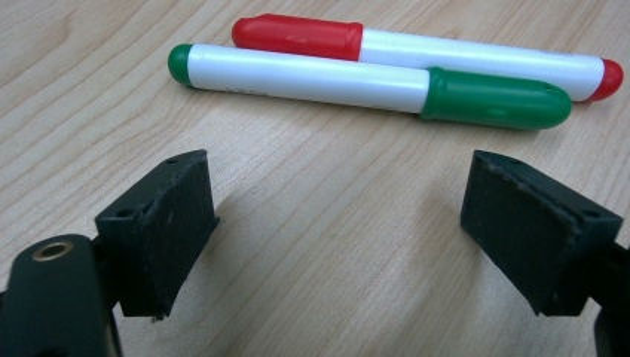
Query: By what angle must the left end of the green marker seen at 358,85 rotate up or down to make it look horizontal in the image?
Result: turn it 7 degrees down
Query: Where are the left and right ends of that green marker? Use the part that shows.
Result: 168,62 and 569,112
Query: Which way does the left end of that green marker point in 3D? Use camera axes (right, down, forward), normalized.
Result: (-0.99, -0.15, 0.08)
